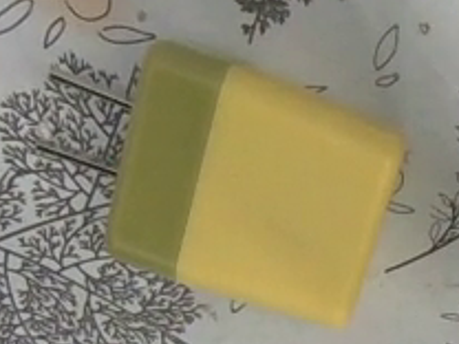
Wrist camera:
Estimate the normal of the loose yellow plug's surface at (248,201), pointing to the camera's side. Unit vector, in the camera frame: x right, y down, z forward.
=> (-0.19, 0.14, -0.97)
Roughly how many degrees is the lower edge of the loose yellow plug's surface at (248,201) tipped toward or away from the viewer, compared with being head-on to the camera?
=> Away by 10 degrees
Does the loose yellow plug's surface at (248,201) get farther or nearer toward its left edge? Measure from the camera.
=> Farther
